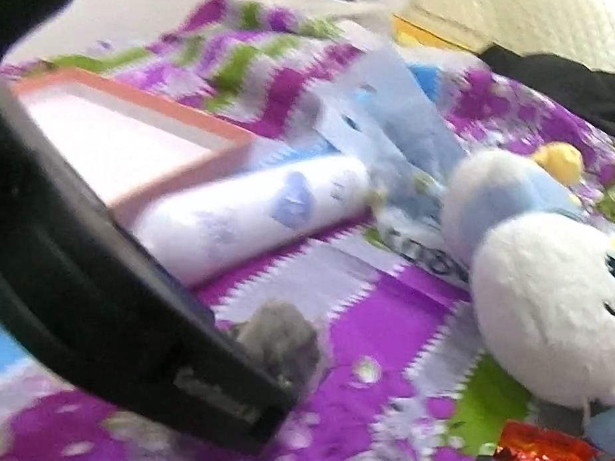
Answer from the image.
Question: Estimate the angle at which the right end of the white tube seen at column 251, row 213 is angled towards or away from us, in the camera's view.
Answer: 41 degrees away

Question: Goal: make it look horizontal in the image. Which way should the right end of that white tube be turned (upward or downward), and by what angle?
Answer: Turn it 19 degrees down

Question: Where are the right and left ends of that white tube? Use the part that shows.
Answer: column 369, row 179 and column 137, row 257

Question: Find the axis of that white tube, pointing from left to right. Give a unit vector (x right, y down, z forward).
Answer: [0.68, -0.24, 0.70]

